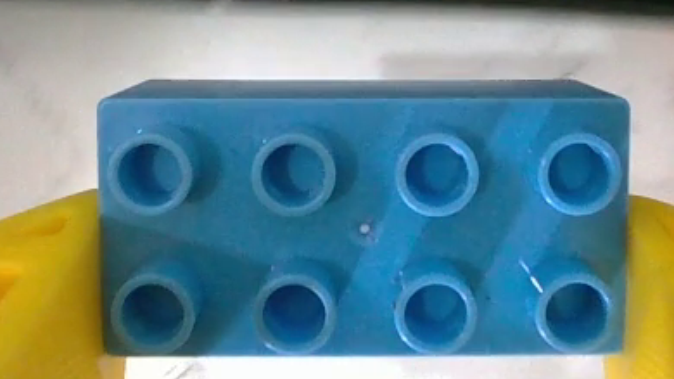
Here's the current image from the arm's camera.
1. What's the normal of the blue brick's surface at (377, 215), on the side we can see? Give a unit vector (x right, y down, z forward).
x=-0.03, y=0.26, z=-0.97
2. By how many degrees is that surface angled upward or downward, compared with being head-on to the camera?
17 degrees down.
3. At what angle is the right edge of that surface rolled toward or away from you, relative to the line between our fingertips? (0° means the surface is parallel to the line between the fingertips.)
1 degree away.
